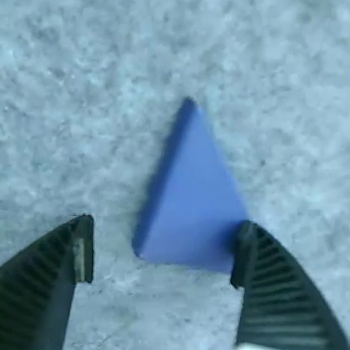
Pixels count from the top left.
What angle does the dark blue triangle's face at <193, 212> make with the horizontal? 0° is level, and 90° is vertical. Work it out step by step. Normal (right, down, forward): (0.23, 0.42, -0.88)
Up: (0.13, 0.42, -0.90)
Result: 6°
